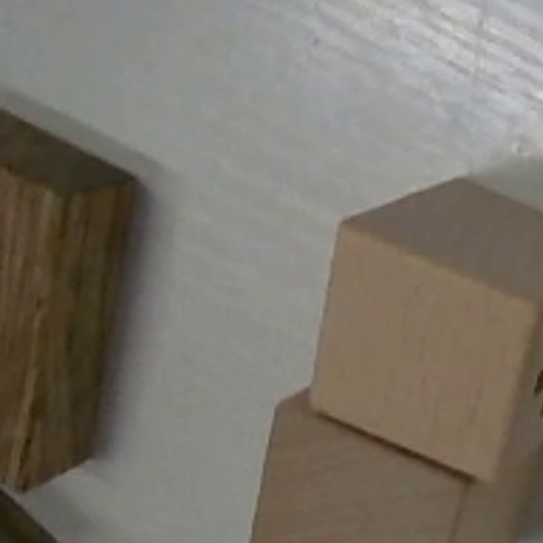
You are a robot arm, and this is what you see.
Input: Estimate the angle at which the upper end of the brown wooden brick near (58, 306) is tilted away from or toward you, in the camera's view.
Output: Toward by 30°
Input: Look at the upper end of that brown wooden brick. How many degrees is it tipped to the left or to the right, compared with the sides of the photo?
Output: Right by 3°
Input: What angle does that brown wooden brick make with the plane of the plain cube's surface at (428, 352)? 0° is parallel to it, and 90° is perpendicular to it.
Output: 2°
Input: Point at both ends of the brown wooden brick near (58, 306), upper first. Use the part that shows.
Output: (70, 124) and (47, 487)
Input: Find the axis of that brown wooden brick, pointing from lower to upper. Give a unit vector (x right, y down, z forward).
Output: x=0.13, y=-0.88, z=-0.46
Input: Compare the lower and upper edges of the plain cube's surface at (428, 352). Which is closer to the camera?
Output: Upper
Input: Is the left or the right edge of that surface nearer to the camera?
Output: Right
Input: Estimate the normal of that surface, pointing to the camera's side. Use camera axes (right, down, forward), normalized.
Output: x=-0.60, y=0.26, z=-0.76
